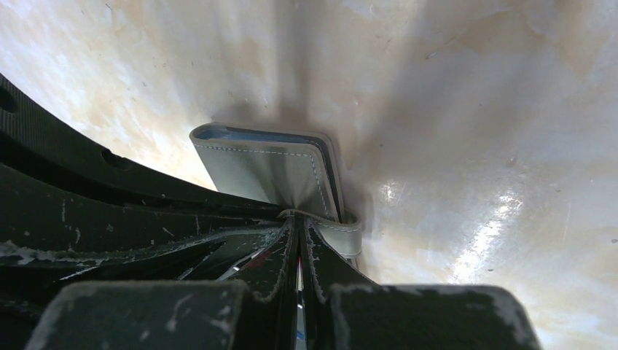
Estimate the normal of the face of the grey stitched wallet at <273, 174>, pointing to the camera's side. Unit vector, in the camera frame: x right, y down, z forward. x=-0.42, y=0.60, z=-0.68
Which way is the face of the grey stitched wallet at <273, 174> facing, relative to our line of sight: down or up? down
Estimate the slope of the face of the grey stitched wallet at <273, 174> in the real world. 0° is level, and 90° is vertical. 6°
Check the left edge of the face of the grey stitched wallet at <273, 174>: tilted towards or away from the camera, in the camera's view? away from the camera
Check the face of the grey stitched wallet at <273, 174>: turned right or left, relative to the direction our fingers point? left
